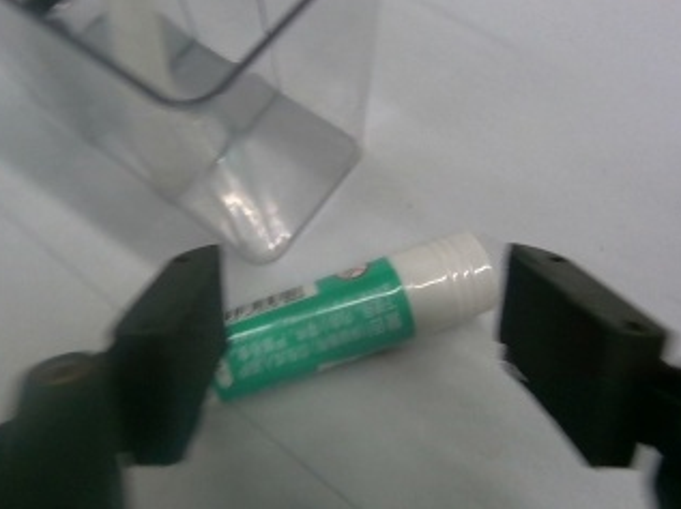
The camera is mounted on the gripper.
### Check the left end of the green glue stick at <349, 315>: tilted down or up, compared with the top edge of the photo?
Down.

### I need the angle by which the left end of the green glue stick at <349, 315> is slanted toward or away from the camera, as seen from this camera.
Toward the camera by 6°.

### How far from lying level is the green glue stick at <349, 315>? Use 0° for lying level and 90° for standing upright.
0°.

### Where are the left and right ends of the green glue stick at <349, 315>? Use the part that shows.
<207, 363> and <492, 266>

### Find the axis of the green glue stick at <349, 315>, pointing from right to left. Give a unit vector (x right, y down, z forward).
[-0.94, 0.31, -0.12]

